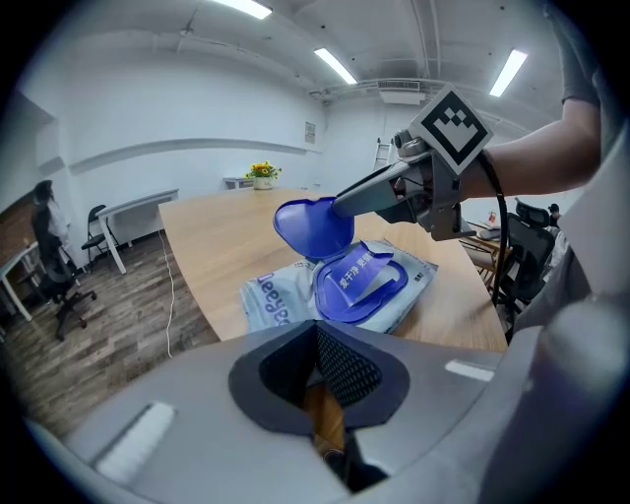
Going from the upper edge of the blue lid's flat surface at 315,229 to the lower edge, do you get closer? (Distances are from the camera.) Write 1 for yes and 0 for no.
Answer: 1
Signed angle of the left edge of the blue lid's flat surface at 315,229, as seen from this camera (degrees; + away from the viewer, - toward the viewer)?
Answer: -12
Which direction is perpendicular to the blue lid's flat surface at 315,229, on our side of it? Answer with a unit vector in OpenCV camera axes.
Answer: x=0.19, y=-0.25, z=-0.95
